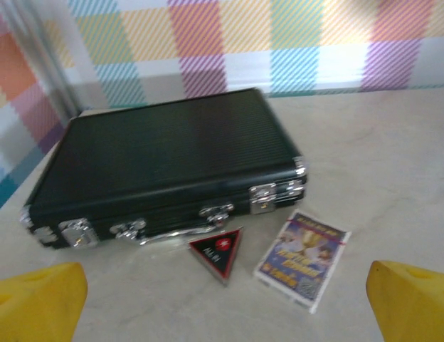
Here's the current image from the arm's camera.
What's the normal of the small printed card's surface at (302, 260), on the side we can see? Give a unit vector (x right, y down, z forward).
(-0.11, -0.74, -0.67)
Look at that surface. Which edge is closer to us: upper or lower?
Lower.
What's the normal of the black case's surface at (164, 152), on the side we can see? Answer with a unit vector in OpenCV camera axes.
(-0.11, -0.75, -0.65)
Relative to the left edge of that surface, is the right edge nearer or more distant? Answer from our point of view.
Nearer.
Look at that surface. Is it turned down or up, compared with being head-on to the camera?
Up.
